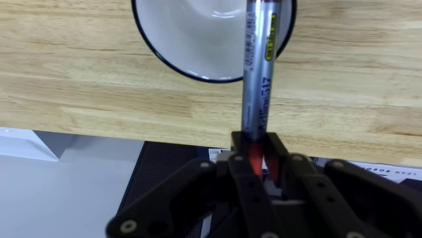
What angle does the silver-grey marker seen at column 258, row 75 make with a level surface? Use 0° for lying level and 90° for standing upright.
17 deg.
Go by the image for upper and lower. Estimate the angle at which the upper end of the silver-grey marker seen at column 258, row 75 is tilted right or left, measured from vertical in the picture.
4 deg right.
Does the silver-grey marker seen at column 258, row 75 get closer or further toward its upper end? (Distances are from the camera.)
Closer.
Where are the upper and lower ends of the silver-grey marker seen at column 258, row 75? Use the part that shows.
column 263, row 0 and column 253, row 142
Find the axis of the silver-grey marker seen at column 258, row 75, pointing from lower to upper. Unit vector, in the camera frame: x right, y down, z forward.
(-0.04, -0.85, -0.53)
